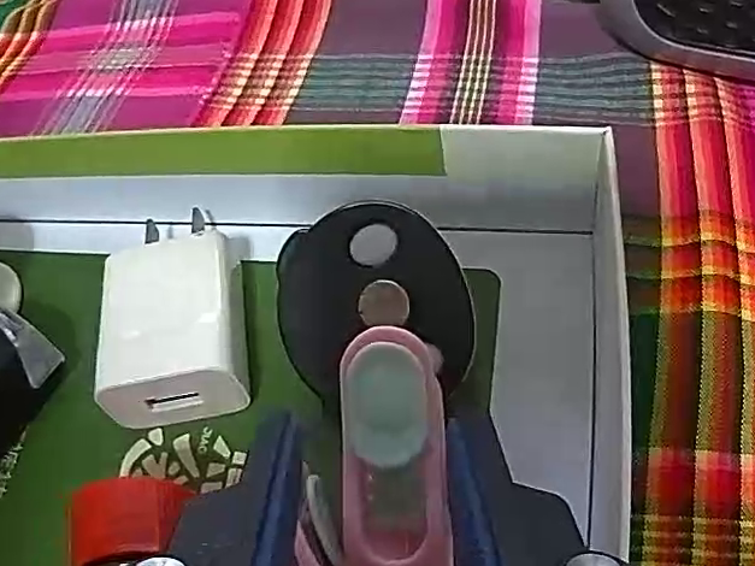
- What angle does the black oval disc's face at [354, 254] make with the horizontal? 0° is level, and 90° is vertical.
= 18°
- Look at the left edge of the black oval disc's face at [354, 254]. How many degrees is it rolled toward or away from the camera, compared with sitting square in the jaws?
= Away from the camera by 14°
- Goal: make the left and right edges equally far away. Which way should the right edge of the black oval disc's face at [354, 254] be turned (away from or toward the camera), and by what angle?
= Turn it away from the camera by 16°
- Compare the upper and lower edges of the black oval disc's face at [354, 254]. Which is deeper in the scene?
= The upper edge
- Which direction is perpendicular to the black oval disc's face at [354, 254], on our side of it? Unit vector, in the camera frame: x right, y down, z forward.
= x=-0.23, y=-0.31, z=-0.92
